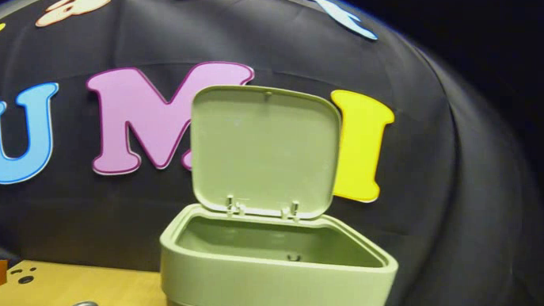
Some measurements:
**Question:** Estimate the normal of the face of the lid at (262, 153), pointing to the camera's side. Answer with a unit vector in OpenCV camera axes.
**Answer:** [0.16, 0.08, -0.98]

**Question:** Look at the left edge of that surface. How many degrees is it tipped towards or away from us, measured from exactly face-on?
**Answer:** 7° towards us

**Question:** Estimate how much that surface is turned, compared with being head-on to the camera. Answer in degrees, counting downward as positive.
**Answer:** 4

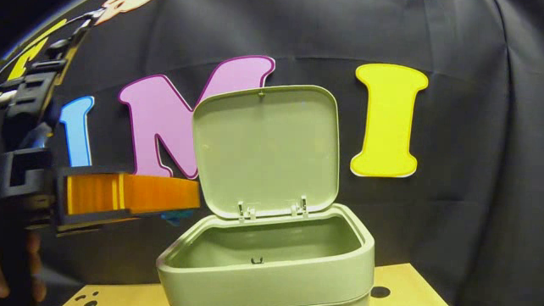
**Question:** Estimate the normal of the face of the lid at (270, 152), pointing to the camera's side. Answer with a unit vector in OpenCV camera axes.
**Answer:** [-0.06, 0.13, -0.99]

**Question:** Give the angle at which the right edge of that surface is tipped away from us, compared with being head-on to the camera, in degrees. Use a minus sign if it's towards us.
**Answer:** -4

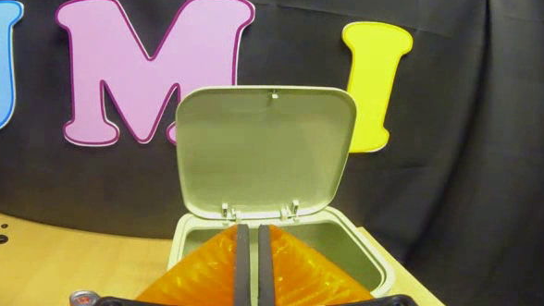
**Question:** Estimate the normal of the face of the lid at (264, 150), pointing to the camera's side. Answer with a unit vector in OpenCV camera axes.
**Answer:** [0.19, 0.44, -0.88]

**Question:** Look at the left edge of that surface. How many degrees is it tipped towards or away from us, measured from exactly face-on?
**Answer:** 11° towards us

